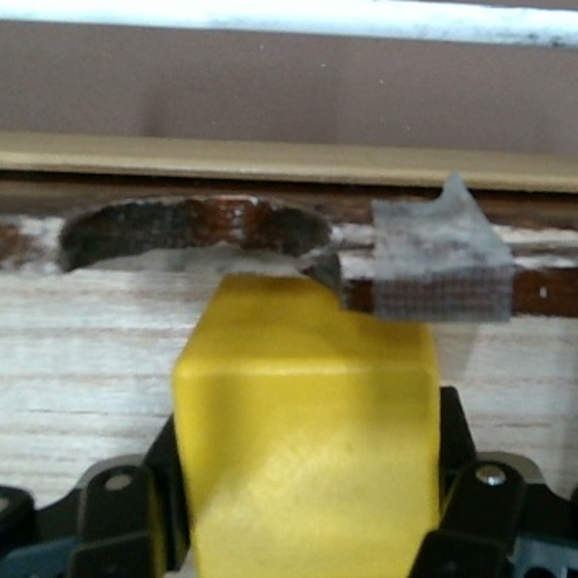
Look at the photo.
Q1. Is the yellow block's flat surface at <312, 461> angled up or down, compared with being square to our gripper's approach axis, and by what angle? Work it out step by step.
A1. Normal (right, down, forward): (-0.10, 0.35, -0.93)
Fingers: (0.10, -0.27, 0.96)
Result: Down by 5 deg

